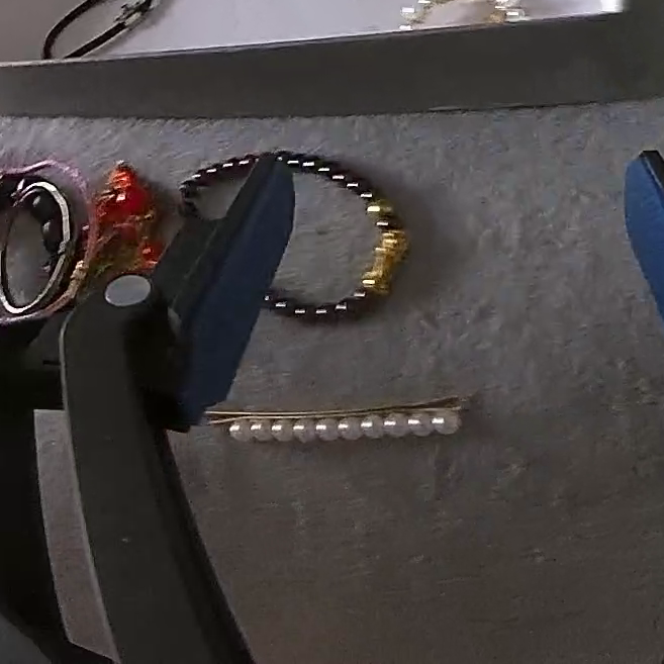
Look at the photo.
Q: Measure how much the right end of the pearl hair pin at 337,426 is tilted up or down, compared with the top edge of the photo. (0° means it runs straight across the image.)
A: Up by 3 degrees
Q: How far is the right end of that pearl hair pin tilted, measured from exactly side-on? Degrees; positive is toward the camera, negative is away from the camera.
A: 20
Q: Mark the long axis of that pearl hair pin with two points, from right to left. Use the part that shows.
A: 466,414 and 208,426
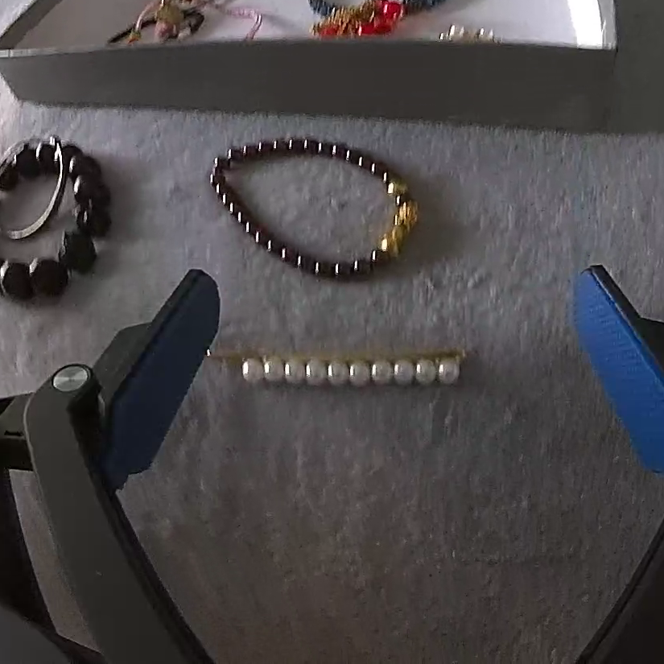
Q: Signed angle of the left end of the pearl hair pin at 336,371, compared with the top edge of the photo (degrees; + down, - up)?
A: -1
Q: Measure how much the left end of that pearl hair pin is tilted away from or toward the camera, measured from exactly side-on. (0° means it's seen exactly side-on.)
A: Away by 11 degrees
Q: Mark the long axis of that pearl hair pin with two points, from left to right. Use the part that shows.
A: 207,364 and 465,367
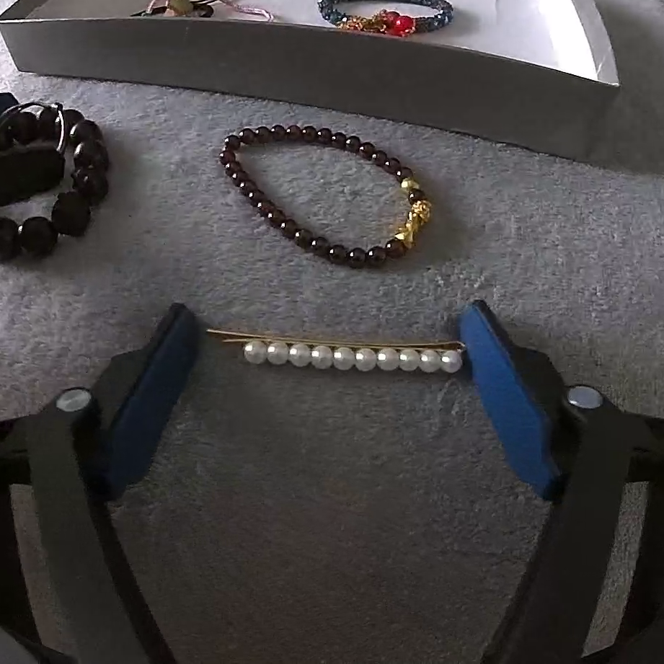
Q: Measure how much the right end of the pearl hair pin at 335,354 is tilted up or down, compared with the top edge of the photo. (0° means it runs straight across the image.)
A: Down by 4 degrees
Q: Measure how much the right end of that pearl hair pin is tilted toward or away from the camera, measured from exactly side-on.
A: Toward by 2 degrees
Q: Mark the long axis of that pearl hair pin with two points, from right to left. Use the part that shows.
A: 464,359 and 206,341
